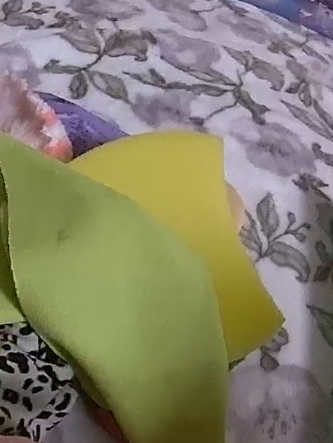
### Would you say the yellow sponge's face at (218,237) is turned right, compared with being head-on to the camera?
yes

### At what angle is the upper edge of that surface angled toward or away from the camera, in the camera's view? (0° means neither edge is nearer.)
away by 18°

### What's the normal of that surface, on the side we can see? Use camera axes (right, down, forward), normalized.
(0.23, -0.32, -0.92)

